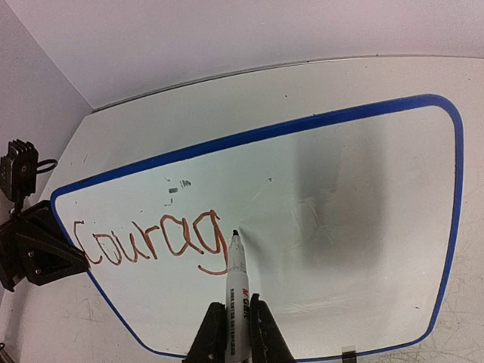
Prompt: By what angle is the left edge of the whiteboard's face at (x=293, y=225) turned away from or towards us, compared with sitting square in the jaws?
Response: Away from us by 13 degrees.

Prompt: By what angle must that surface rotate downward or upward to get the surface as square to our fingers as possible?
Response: Turn it downward by 2 degrees.

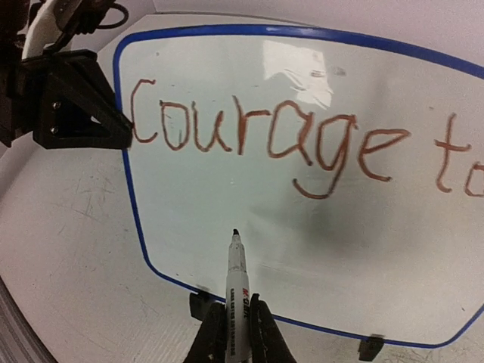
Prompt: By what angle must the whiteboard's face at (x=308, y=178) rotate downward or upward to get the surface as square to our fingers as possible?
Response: Turn it upward by 3 degrees.

